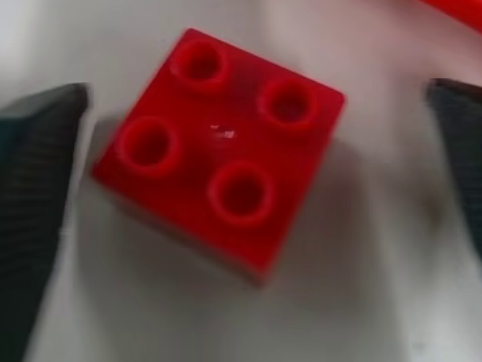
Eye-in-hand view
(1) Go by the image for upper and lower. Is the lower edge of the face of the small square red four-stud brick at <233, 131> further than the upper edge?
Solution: Nope
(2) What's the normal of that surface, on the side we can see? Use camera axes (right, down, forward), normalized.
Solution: x=0.02, y=-0.22, z=-0.98
